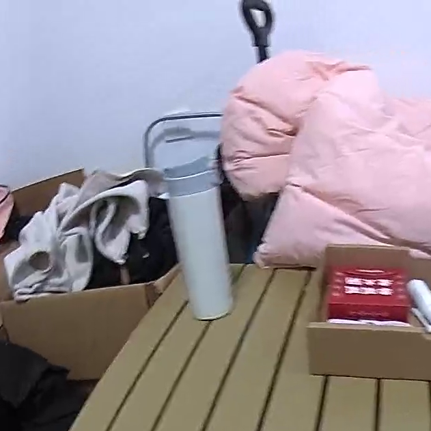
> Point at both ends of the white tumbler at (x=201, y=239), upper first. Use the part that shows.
(x=189, y=159) and (x=216, y=318)
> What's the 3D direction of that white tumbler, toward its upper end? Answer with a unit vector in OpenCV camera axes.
[-0.16, -0.94, -0.32]
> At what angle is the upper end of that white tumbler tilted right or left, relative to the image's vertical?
Left by 10 deg
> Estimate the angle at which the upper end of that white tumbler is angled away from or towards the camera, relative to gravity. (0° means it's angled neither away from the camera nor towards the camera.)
0 deg
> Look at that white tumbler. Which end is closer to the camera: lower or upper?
Upper
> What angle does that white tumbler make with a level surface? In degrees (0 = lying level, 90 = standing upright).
90 deg
